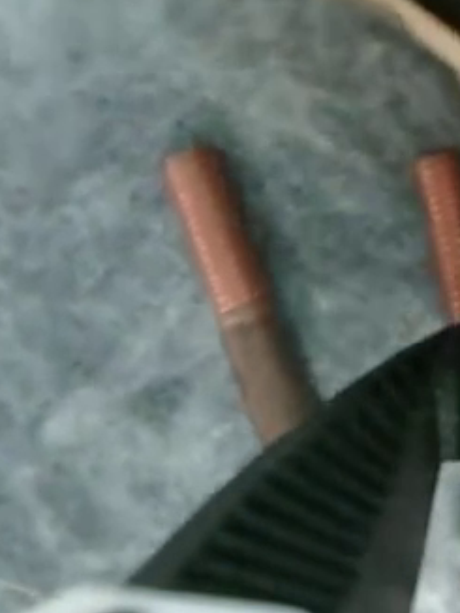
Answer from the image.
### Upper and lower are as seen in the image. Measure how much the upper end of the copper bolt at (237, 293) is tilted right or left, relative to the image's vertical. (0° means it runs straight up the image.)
Left by 21°.

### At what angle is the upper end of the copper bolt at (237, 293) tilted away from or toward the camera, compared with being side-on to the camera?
Away from the camera by 4°.

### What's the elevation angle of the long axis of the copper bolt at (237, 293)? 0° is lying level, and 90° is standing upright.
0°.

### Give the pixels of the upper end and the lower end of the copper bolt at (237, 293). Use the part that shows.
(183, 150) and (289, 434)

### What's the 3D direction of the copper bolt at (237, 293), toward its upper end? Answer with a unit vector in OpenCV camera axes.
(-0.35, -0.94, 0.06)

